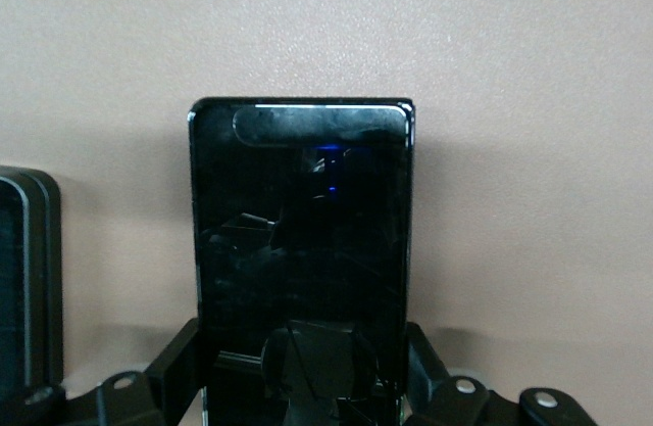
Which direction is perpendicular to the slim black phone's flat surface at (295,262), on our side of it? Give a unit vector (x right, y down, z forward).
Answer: (-0.07, 0.23, -0.97)
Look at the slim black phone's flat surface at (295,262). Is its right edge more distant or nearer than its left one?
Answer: Nearer
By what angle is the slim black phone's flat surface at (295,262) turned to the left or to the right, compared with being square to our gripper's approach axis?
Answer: To the left by 4°
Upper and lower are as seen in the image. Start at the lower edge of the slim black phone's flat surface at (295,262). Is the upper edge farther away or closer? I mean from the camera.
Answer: Closer
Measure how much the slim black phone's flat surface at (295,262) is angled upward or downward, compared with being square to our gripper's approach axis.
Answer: Downward by 4°
